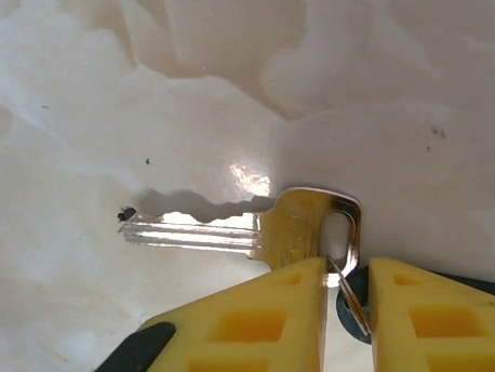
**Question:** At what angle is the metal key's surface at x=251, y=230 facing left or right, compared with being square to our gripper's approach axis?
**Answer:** left by 7°

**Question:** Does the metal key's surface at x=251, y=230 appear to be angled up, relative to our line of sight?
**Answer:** no

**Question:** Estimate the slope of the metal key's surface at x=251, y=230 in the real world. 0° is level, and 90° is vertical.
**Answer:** 1°

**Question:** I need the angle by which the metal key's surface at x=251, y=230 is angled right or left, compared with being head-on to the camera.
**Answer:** left by 20°

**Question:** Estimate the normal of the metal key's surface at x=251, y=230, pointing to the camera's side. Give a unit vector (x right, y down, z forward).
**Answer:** (-0.31, 0.42, -0.85)

